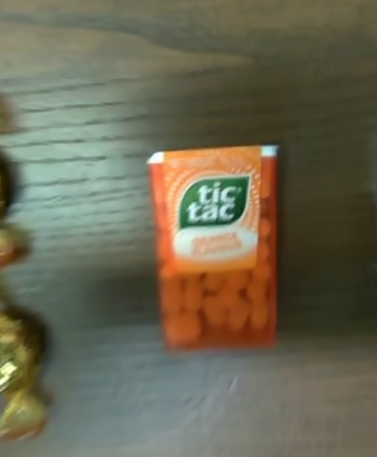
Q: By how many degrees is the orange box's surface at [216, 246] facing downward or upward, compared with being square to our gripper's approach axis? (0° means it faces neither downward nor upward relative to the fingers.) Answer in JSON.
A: {"direction": "up", "degrees": 16}
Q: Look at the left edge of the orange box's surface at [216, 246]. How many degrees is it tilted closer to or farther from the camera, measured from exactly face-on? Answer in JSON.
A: {"direction": "closer", "degrees": 7}
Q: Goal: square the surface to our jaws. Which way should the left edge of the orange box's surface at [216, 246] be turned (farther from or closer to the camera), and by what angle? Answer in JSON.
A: {"turn": "farther", "degrees": 5}
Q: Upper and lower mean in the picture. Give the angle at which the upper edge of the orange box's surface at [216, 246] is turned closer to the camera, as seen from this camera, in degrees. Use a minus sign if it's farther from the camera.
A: 14
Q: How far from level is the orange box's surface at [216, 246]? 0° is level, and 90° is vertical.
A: 2°
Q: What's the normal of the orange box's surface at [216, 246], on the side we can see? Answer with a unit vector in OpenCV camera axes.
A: x=0.05, y=0.19, z=-0.98
